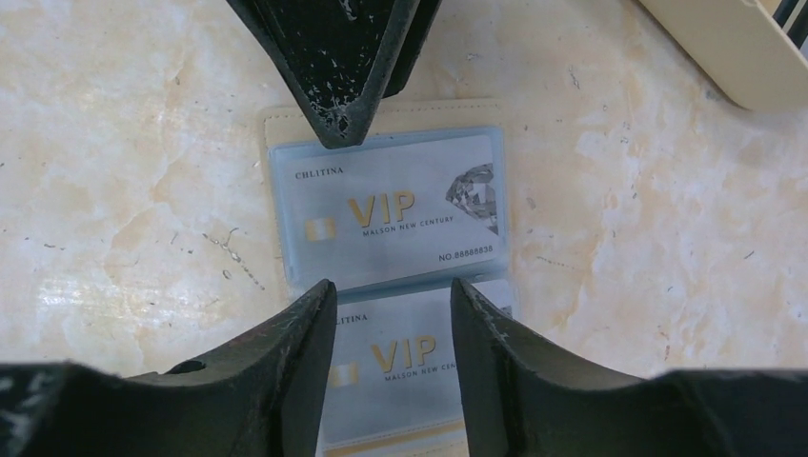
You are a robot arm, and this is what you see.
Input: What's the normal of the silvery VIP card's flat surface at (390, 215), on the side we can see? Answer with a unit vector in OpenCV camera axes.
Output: (0.24, 0.15, -0.96)
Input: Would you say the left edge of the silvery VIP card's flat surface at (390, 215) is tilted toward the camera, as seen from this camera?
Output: Yes.
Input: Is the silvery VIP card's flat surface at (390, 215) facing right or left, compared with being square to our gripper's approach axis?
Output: Right.
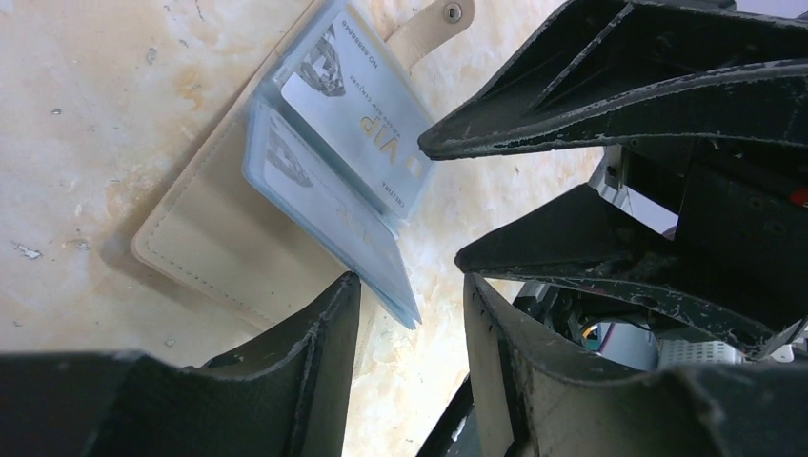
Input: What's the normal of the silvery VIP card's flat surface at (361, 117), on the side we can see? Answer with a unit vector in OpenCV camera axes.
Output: (0.72, 0.00, -0.70)
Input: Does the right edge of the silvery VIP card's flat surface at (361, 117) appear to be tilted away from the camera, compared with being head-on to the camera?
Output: Yes.
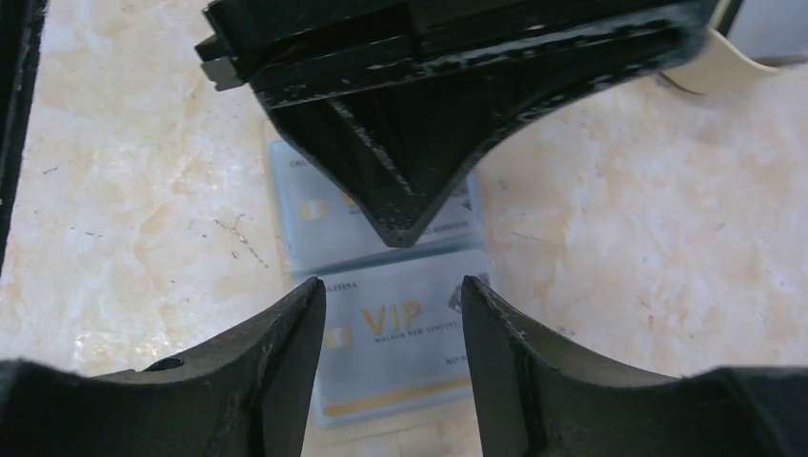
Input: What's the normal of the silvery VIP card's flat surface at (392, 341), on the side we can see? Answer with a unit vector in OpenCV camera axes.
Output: (0.15, -0.12, -0.98)
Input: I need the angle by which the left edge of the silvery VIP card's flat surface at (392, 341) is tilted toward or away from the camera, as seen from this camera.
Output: 7° toward the camera.
